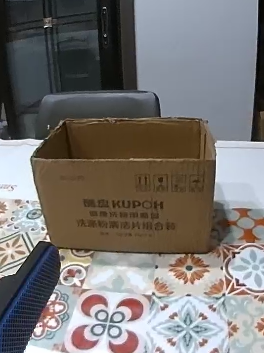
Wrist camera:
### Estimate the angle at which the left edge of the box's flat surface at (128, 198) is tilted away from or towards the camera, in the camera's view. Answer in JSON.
{"direction": "away", "degrees": 10}

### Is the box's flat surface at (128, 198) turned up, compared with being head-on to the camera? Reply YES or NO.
NO

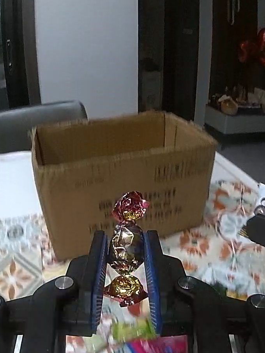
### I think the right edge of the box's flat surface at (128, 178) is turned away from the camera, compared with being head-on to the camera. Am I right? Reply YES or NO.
YES

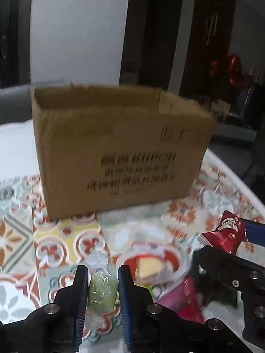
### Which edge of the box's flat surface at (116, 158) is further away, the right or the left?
The right edge.

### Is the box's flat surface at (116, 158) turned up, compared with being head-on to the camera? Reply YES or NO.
NO

